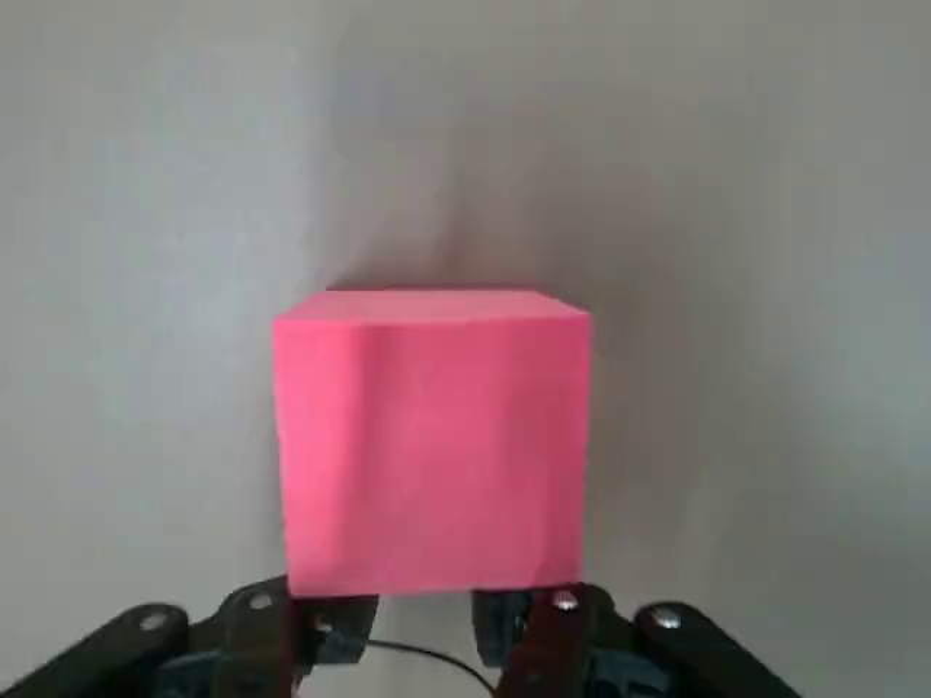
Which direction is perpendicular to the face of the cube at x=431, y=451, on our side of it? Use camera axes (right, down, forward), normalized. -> (0.09, 0.15, -0.99)
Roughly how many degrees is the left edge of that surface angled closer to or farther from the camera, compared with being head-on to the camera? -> closer by 2°
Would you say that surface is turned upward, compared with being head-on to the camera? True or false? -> false
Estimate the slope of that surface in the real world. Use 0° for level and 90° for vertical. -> 2°
